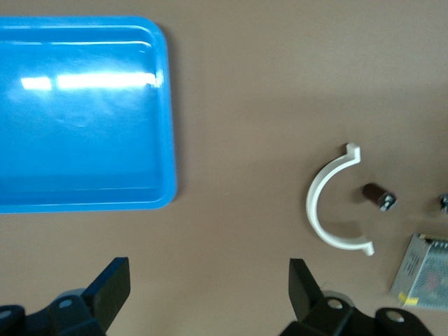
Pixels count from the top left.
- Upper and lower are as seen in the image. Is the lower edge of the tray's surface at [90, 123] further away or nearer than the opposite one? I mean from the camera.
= Further away.
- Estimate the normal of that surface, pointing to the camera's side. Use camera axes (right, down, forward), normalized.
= x=0.04, y=0.28, z=-0.96
